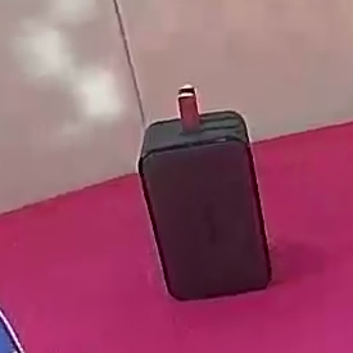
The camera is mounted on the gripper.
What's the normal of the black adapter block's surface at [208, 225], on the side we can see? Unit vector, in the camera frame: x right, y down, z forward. [-0.02, 0.32, -0.95]
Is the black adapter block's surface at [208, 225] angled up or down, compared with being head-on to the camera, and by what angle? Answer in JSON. {"direction": "down", "degrees": 22}
